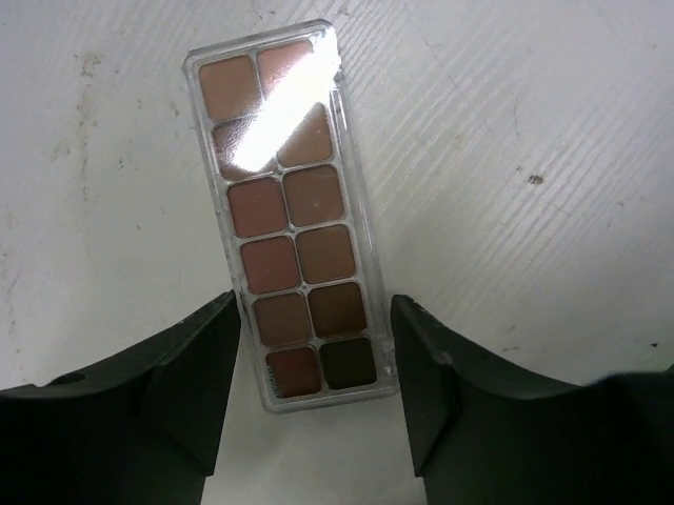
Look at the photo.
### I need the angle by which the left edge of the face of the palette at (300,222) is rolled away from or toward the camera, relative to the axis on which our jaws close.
3° away

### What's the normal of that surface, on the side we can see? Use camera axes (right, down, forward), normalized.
(-0.06, 0.13, -0.99)

